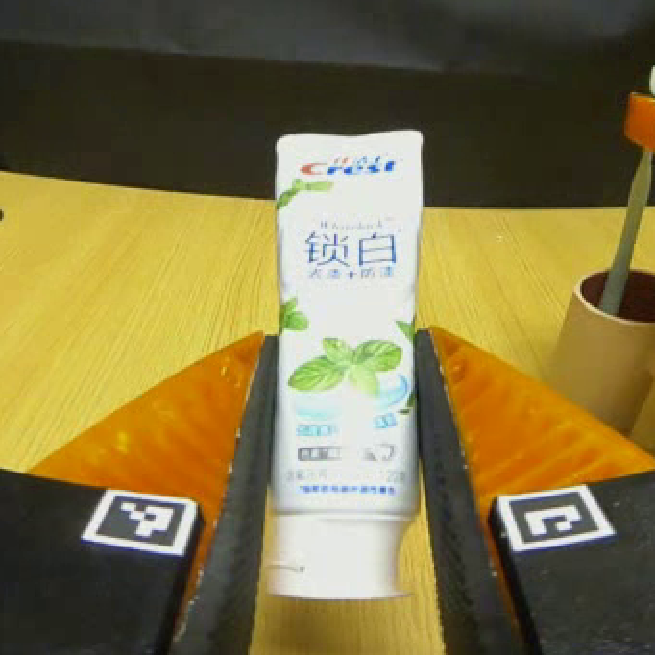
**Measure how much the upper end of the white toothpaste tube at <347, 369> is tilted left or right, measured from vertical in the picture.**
2° right.

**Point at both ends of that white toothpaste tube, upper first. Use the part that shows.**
<354, 131> and <339, 600>

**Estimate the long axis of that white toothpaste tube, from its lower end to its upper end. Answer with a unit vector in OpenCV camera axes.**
x=0.04, y=-1.00, z=0.08

